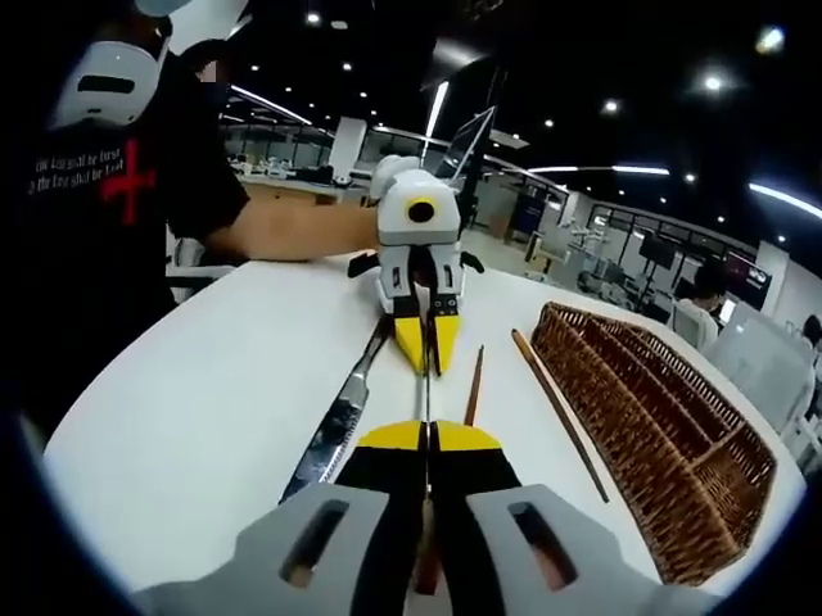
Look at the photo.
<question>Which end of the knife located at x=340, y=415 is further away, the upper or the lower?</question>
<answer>The upper end</answer>
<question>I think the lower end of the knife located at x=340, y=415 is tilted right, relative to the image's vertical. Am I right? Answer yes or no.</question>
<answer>No</answer>
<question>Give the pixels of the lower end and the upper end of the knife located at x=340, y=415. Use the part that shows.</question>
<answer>x=295, y=510 and x=389, y=318</answer>
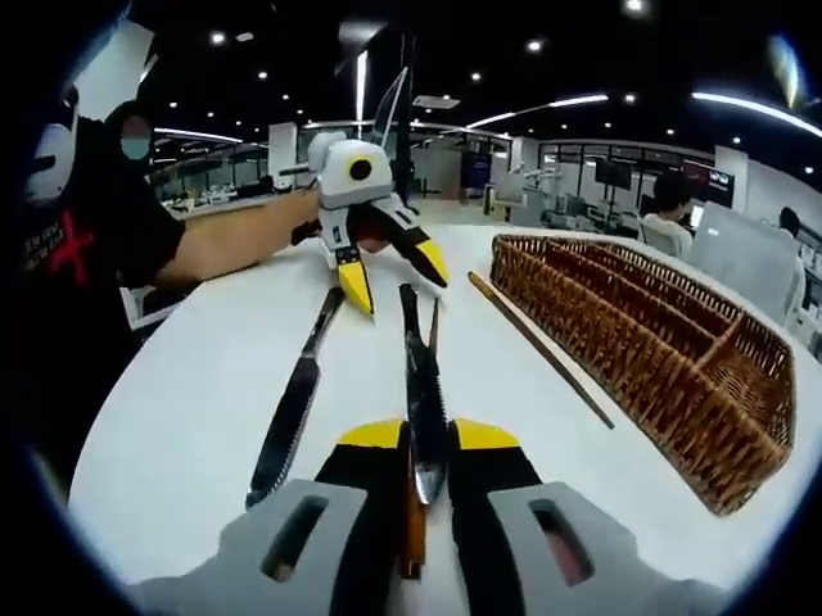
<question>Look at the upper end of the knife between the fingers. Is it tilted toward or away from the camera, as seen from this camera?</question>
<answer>Away from the camera</answer>
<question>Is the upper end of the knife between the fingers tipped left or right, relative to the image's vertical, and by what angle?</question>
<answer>Left by 8 degrees</answer>
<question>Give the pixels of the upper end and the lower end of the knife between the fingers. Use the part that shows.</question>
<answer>x=407, y=283 and x=439, y=502</answer>
